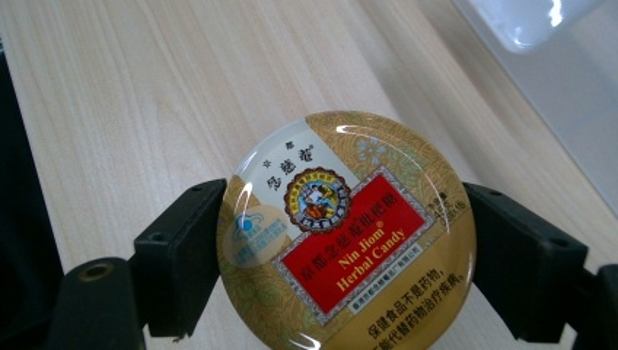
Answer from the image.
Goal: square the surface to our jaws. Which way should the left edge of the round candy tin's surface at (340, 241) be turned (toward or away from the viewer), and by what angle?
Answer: turn it 2° toward the viewer
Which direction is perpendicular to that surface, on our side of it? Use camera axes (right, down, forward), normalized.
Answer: [-0.02, -0.22, -0.98]
